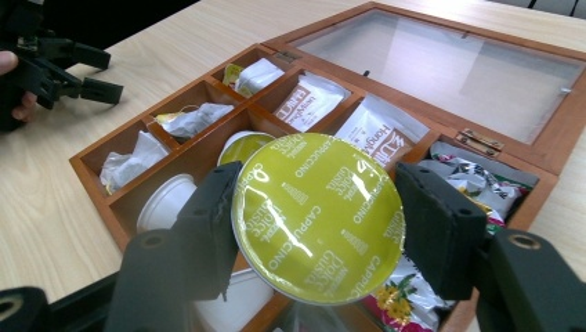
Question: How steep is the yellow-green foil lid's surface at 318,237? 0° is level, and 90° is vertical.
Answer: 22 deg

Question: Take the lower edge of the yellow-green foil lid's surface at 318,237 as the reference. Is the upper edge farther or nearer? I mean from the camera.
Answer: Farther

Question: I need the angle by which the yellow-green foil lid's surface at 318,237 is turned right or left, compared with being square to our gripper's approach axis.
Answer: 7 deg right

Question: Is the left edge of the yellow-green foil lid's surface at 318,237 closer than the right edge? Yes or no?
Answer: Yes

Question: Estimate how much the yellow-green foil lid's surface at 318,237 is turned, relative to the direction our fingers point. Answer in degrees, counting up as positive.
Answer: 41

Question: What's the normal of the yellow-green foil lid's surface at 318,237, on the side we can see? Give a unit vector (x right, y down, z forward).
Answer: (0.10, -0.39, -0.92)

